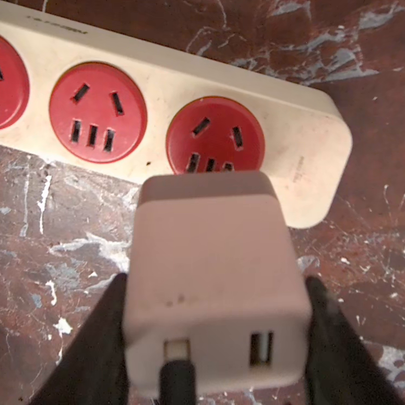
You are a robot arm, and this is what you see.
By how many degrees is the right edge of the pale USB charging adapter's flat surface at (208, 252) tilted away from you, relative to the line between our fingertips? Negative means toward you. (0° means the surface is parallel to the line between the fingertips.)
-1
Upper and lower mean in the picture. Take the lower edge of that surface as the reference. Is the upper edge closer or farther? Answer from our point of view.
Farther.
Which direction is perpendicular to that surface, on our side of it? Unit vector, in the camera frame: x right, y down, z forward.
(-0.02, -0.73, -0.68)
